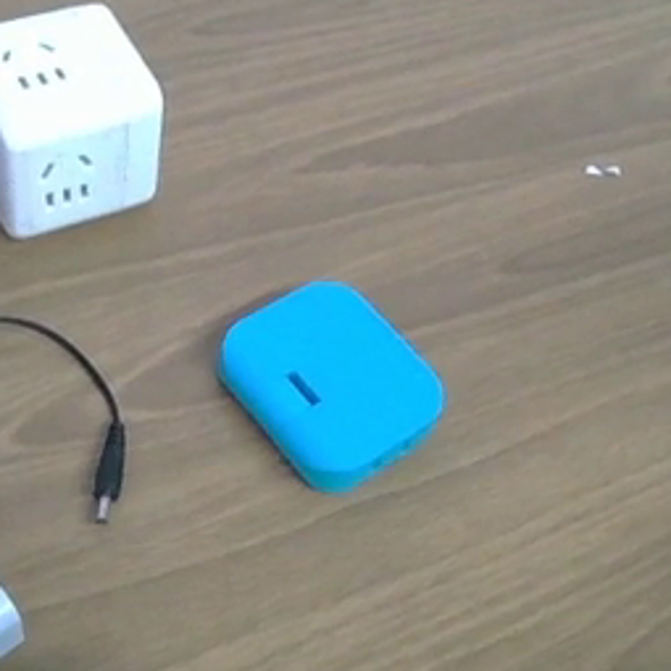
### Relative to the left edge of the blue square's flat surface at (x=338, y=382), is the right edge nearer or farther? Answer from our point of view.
Farther

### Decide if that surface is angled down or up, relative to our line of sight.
Up

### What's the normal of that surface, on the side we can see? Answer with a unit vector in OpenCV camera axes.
x=0.17, y=-0.57, z=-0.80

